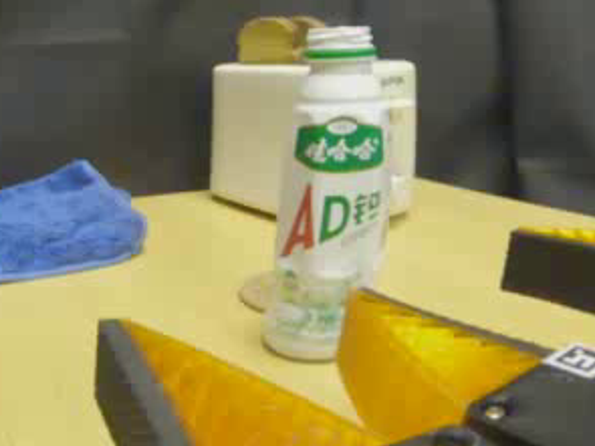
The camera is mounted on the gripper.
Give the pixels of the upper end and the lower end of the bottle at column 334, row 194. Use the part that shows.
column 345, row 27 and column 301, row 359
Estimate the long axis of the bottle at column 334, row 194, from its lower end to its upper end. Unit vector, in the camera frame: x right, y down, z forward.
(0.09, -0.94, -0.32)
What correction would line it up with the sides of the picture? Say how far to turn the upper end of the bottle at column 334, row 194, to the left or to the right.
Turn it left by 8 degrees
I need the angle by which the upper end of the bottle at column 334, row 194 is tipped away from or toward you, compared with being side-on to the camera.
Toward by 17 degrees
